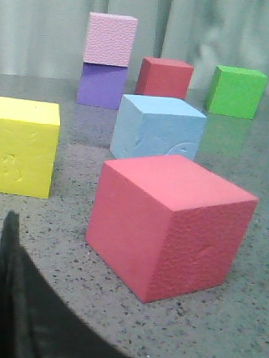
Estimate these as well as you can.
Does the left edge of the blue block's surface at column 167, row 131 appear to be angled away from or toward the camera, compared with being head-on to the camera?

Toward the camera

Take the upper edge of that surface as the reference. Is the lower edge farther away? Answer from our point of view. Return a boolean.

True

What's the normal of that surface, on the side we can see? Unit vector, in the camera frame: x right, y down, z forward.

x=0.30, y=0.45, z=-0.84

